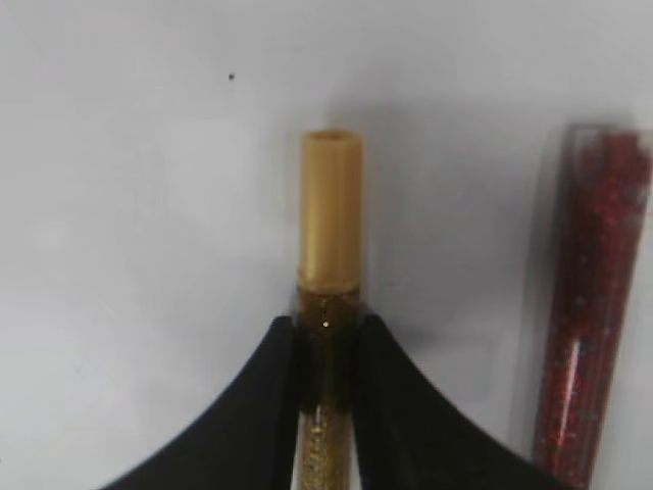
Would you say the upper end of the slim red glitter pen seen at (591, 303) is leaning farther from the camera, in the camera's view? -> No.
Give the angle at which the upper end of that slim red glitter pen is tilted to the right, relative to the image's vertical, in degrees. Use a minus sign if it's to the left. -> 10
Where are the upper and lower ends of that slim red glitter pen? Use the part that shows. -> (621, 131) and (561, 482)
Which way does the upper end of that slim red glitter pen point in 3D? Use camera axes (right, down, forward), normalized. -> (-0.03, -0.92, -0.39)
